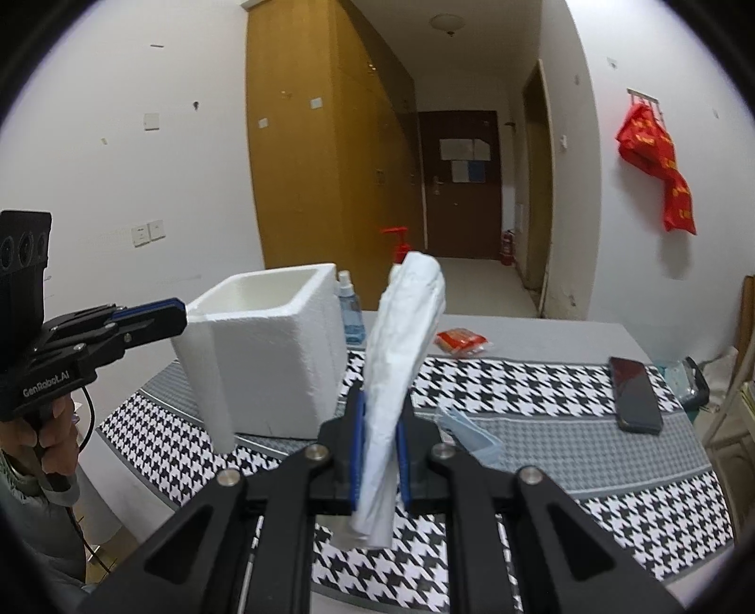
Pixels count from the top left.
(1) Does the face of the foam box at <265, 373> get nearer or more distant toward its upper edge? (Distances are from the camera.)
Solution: nearer
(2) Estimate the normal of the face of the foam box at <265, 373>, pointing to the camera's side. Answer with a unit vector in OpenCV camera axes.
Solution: (-0.06, 0.38, -0.92)
